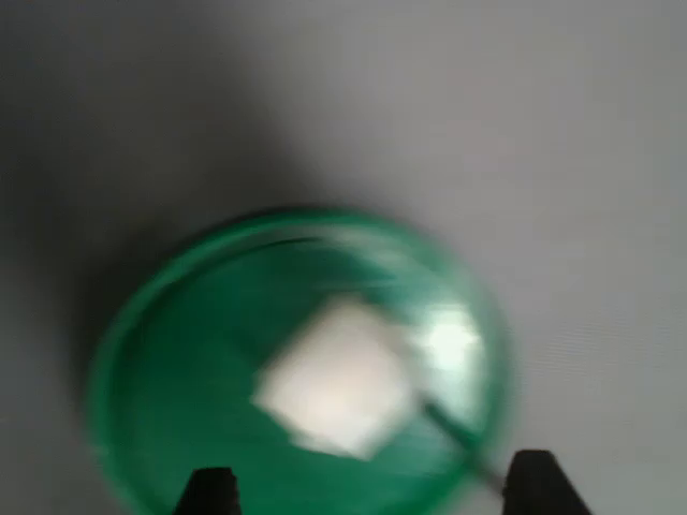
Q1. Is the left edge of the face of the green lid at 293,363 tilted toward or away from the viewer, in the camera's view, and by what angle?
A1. toward by 4°

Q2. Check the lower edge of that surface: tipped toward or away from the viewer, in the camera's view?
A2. away

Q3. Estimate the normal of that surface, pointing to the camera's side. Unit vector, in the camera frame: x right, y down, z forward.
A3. (0.14, 0.35, -0.93)

